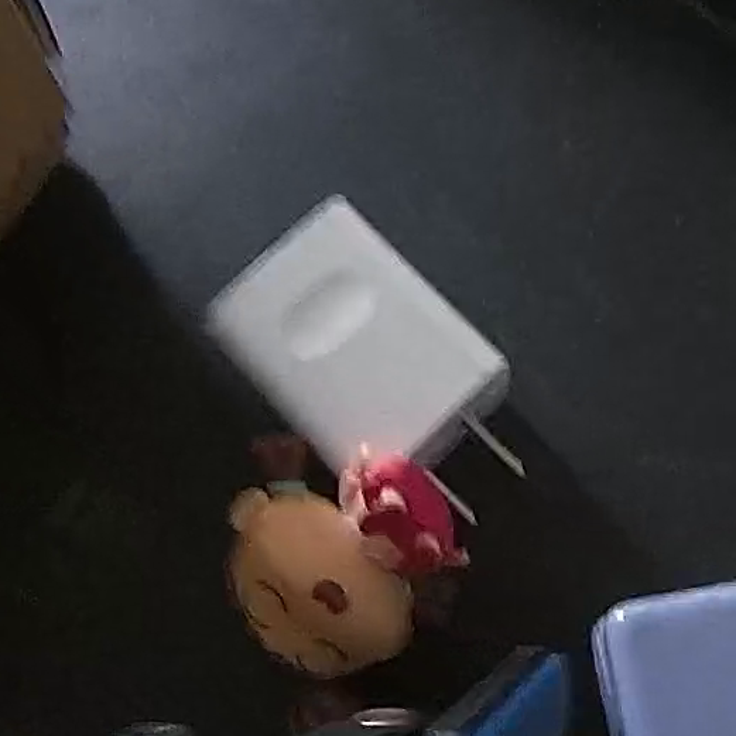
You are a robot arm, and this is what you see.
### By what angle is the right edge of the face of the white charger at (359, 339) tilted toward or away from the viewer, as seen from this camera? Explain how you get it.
Normal (right, down, forward): x=-0.11, y=-0.36, z=-0.93
Result: Toward by 7 degrees

